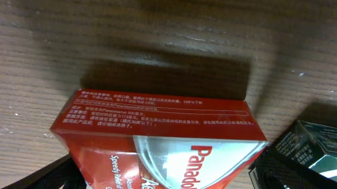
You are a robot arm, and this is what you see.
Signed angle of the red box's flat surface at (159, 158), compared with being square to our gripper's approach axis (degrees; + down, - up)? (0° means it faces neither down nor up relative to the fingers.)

6

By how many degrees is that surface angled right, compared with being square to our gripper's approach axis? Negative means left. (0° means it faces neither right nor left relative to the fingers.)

2

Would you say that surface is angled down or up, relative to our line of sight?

Down.

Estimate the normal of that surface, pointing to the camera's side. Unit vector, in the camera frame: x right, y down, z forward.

(0.02, 0.53, -0.85)

